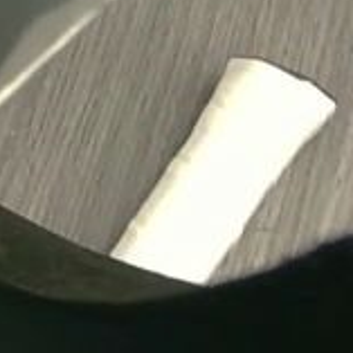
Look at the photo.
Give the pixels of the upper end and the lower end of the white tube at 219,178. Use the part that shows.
296,75 and 145,277
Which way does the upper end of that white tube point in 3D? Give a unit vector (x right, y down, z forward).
(0.54, -0.80, 0.26)
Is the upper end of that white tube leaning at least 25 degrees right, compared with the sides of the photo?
yep
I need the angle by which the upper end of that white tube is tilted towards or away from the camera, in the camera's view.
16 degrees away from the camera
